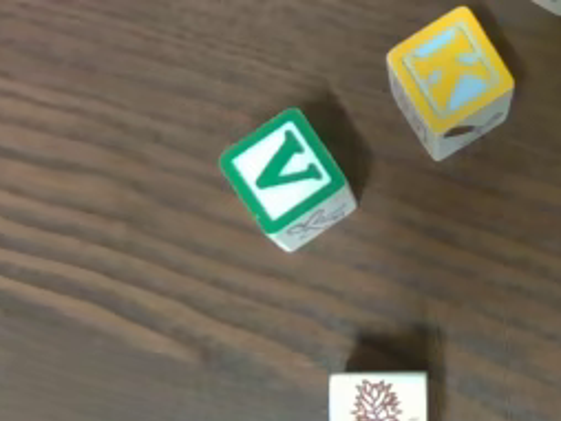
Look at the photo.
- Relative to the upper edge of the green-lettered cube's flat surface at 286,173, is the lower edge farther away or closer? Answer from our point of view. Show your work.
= Normal (right, down, forward): [-0.22, -0.22, -0.95]
Result: closer
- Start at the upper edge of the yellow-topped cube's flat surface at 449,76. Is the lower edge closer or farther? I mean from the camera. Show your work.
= Normal (right, down, forward): [-0.19, -0.20, -0.96]
Result: closer
